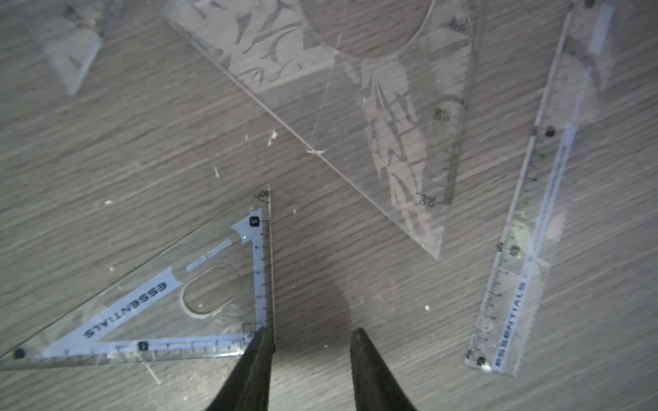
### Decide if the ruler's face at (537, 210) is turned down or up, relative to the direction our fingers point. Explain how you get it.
Normal (right, down, forward): (0.09, 0.09, -0.99)
Fingers: (-0.03, -0.44, 0.90)
Result: up

